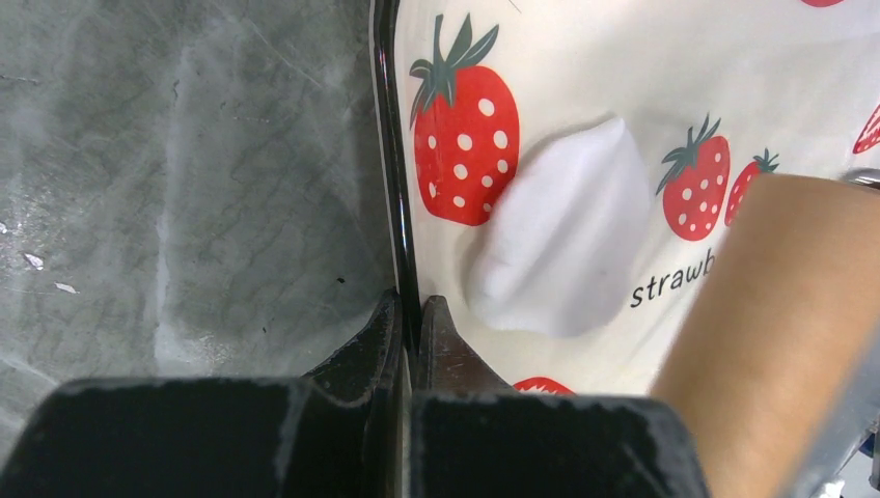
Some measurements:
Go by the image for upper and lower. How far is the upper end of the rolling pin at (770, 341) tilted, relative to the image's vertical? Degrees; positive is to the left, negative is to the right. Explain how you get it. Ends: upper (828, 180); lower (713, 496)
Result: -20
